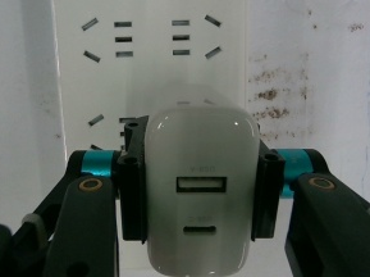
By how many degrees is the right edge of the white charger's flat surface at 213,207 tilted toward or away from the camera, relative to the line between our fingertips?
Away from the camera by 1°

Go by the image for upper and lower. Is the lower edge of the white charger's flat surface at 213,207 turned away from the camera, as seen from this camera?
Yes

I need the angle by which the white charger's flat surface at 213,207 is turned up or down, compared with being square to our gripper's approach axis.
Up by 5°

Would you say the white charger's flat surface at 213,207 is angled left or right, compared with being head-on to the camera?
Right

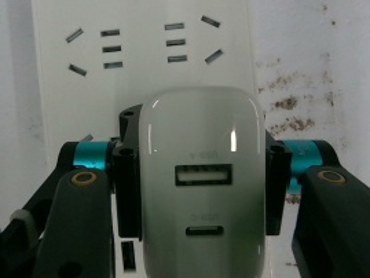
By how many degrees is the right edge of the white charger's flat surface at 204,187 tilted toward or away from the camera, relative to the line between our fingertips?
Toward the camera by 2°

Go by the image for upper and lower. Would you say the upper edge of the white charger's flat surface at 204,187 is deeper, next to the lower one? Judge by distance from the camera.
No

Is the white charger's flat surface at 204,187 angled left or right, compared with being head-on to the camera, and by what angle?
Right by 7°

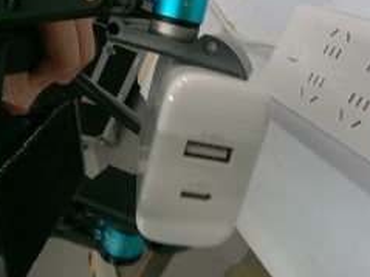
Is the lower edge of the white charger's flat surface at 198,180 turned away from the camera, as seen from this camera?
Yes

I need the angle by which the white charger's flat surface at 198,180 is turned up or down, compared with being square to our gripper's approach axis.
Down by 1°

